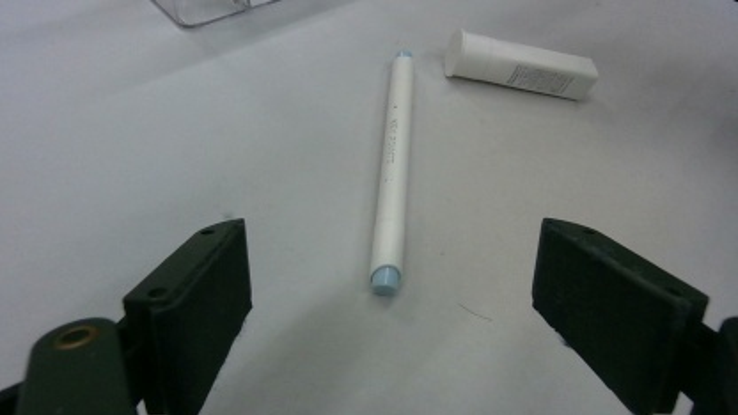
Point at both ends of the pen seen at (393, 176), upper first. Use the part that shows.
(402, 50) and (384, 295)

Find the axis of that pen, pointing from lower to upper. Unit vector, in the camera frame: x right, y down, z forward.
x=0.09, y=-0.82, z=0.57

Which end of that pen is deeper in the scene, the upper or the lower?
upper

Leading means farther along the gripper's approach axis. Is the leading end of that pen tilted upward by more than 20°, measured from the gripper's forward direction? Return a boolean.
true

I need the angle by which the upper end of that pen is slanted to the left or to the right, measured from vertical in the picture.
4° right

